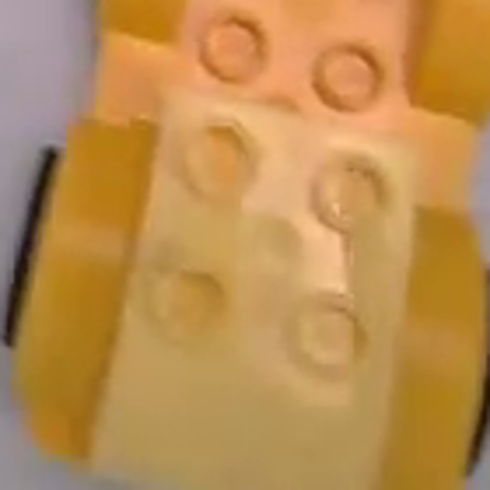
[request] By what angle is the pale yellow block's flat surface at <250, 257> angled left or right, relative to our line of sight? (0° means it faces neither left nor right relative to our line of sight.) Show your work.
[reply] Normal (right, down, forward): (0.10, 0.05, -0.99)
Result: 6 degrees right
